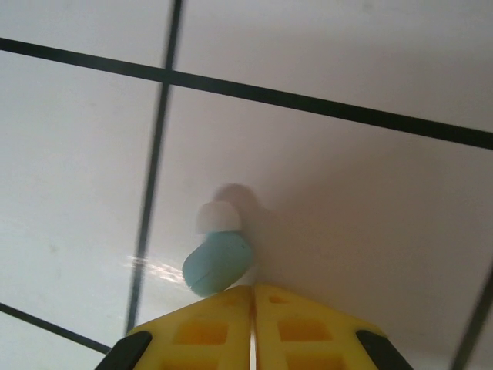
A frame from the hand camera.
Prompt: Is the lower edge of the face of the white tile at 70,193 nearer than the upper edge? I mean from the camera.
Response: nope

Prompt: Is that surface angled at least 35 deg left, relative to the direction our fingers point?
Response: nope

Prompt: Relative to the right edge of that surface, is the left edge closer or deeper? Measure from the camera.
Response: deeper

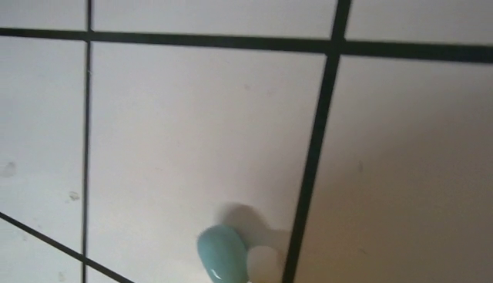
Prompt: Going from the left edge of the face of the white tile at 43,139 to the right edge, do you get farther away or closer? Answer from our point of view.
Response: closer

